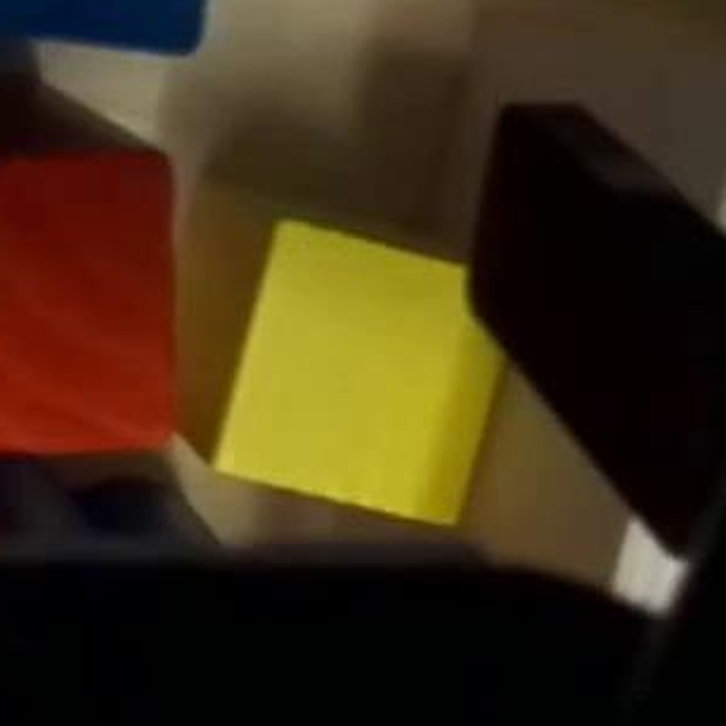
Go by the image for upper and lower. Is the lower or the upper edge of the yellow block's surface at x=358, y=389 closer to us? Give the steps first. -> Normal (right, down, forward): (0.41, 0.20, -0.89)
Result: upper
